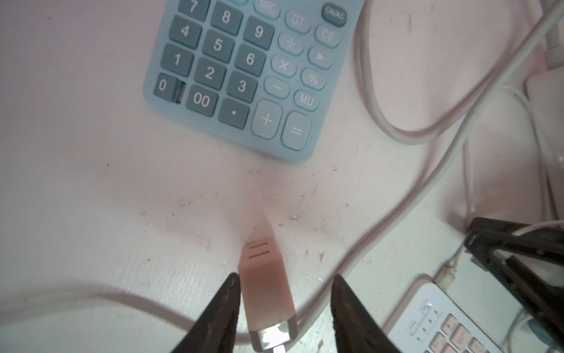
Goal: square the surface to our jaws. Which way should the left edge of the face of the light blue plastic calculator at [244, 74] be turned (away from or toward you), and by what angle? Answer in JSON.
{"turn": "away", "degrees": 5}
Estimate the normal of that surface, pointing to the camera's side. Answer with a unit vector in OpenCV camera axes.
x=0.09, y=0.09, z=-0.99
